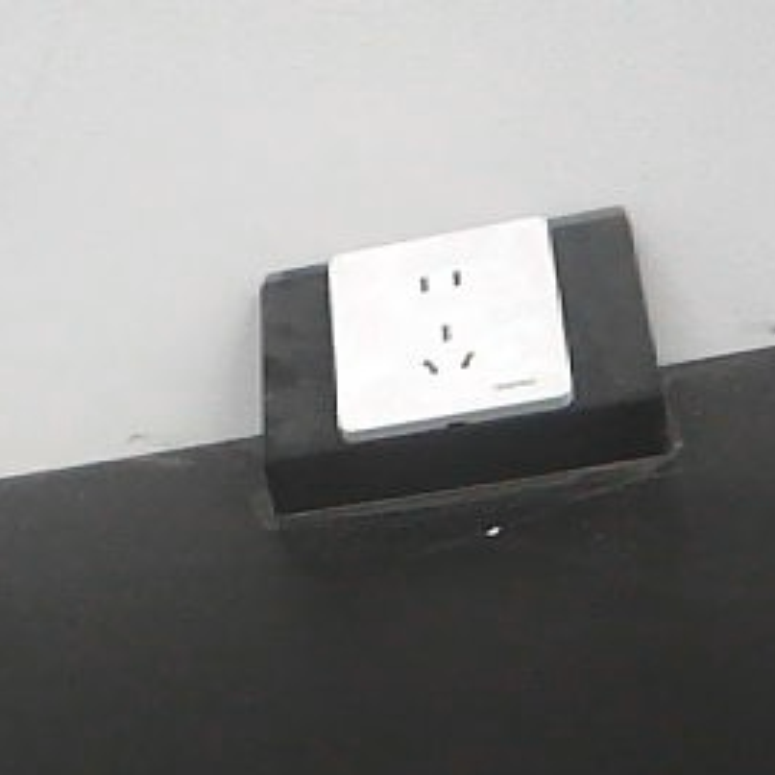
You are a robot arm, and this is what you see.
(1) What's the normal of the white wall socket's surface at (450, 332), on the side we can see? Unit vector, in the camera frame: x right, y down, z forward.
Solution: (-0.21, -0.61, -0.77)
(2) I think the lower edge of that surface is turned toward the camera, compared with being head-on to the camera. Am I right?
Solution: yes
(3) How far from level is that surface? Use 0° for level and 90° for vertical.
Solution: 30 degrees
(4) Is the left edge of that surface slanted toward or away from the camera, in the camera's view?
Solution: away
